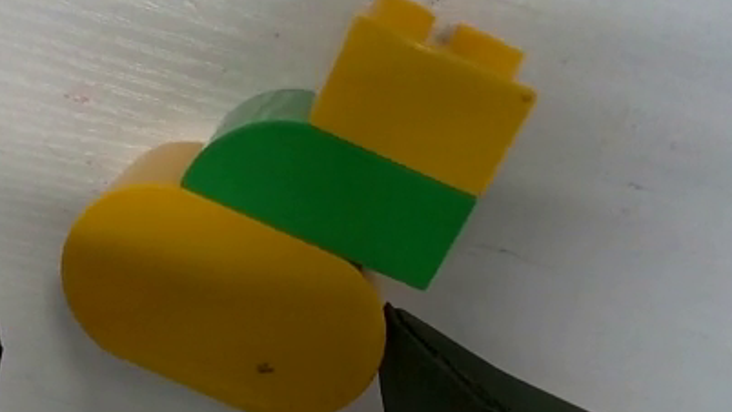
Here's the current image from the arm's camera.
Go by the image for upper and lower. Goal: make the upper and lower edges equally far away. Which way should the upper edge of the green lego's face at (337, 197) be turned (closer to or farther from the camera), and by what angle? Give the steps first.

Normal (right, down, forward): (0.05, 0.30, -0.95)
Result: Turn it farther from the camera by 17°.

